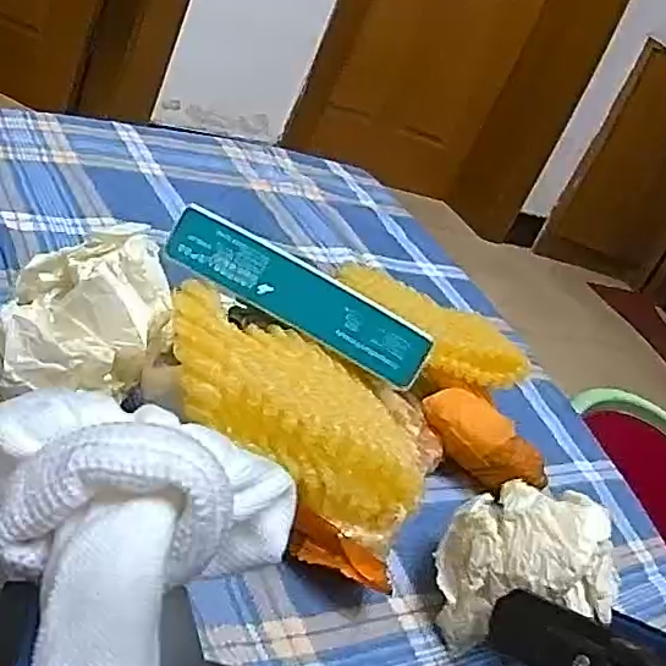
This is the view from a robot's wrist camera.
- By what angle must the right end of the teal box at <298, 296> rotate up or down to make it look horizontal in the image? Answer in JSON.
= {"turn": "up", "degrees": 29}
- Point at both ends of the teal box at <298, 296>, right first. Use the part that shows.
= <420, 368> and <173, 229>
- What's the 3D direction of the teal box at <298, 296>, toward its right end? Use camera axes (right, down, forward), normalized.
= x=0.87, y=0.49, z=0.02
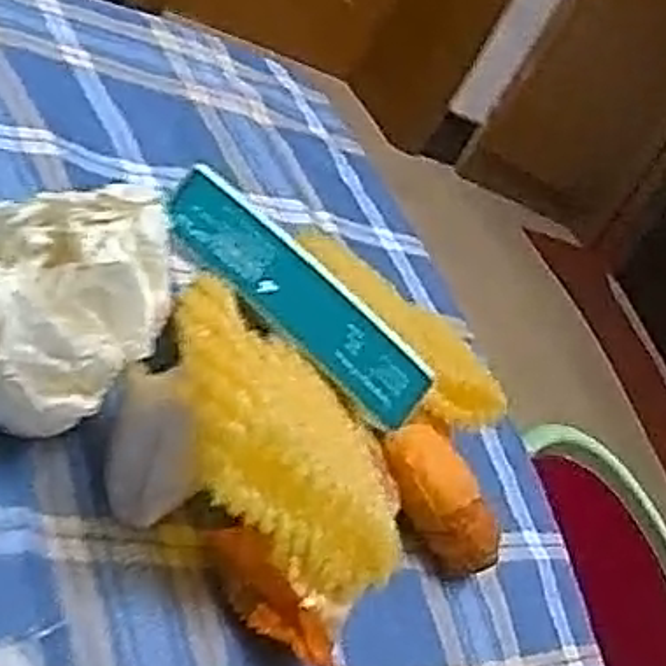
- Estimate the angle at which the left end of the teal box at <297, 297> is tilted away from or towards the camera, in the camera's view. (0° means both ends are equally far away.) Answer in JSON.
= {"direction": "towards", "degrees": 9}
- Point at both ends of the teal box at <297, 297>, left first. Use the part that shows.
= <175, 185> and <411, 415>
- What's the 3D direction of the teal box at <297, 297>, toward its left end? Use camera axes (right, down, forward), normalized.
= x=-0.74, y=-0.64, z=-0.20
